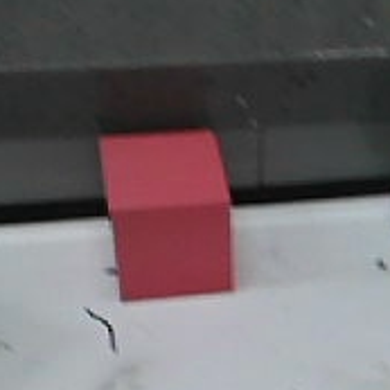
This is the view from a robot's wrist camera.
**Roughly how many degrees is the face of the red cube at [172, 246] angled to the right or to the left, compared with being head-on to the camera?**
right by 7°

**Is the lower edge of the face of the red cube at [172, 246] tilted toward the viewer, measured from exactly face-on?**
no

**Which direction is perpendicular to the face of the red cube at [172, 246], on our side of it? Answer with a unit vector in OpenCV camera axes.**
(0.11, 0.61, -0.78)

